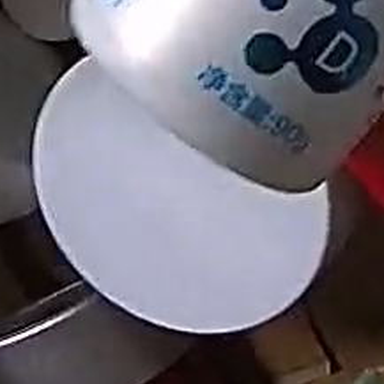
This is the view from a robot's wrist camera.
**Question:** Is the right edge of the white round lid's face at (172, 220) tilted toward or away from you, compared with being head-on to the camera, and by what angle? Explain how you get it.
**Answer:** Normal (right, down, forward): [-0.45, 0.37, -0.81]
Result: 30° toward.

